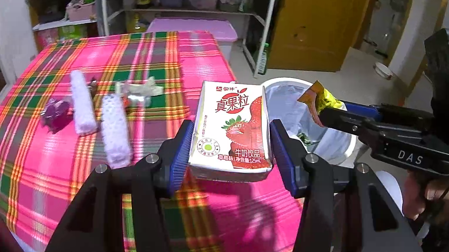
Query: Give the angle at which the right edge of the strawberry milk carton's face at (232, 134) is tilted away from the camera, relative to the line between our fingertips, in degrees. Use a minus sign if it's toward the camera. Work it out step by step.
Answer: Normal (right, down, forward): [0.03, -0.55, -0.84]
Line between the fingertips: [1.00, 0.01, -0.03]
Result: 3
